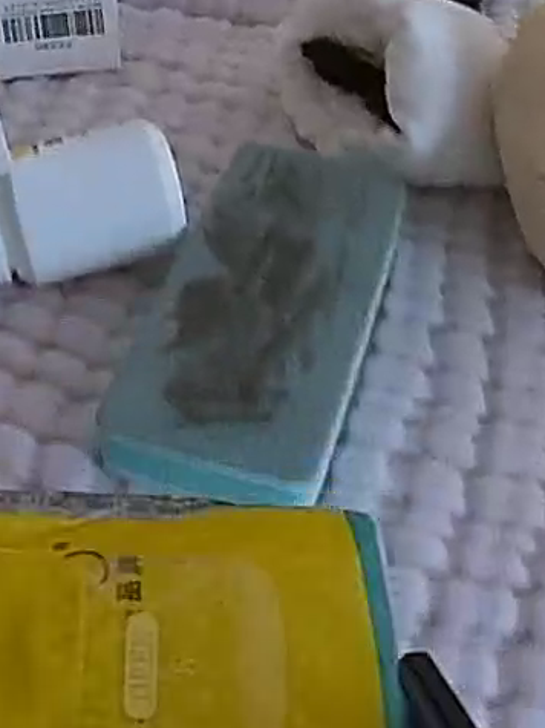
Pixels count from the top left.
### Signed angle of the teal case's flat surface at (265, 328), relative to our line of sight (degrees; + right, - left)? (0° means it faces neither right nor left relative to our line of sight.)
3

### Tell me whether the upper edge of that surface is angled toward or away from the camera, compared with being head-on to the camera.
away

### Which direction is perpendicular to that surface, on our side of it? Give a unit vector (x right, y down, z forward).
[0.04, -0.64, -0.77]

